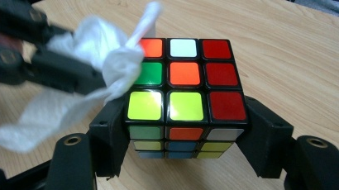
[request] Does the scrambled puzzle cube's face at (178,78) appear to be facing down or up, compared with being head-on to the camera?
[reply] up
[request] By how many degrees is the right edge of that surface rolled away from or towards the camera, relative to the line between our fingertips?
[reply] towards by 1°
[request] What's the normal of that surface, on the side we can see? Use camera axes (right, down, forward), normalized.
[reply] [0.01, -0.53, -0.85]
